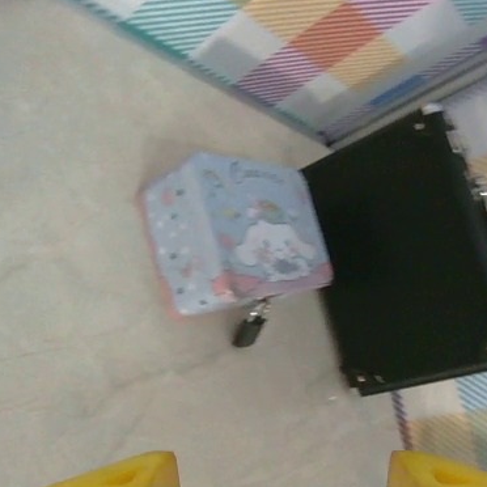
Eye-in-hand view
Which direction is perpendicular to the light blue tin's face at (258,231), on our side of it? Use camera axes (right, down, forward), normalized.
(0.74, -0.32, -0.59)
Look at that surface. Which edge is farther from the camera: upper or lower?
Upper.
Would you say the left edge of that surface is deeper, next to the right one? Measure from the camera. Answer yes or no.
No.
